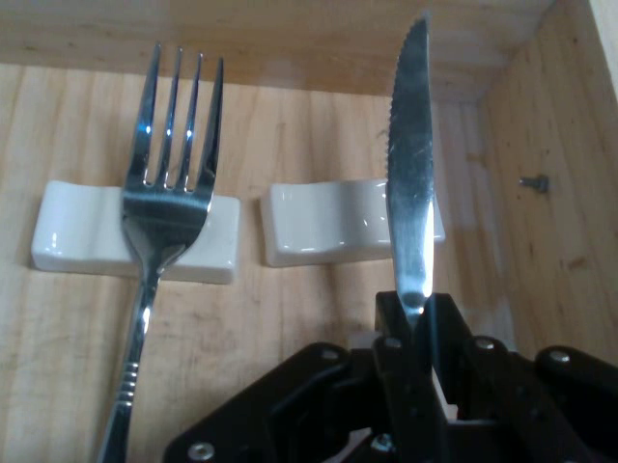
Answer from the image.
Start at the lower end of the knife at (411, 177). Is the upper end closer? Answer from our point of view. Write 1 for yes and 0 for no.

0

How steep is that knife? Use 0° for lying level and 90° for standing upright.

18 degrees.

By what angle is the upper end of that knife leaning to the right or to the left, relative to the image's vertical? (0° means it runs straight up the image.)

0 degrees.

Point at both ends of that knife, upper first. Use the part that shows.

(411, 18) and (413, 328)

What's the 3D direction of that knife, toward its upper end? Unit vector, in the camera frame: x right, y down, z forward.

(0.01, -1.00, 0.09)

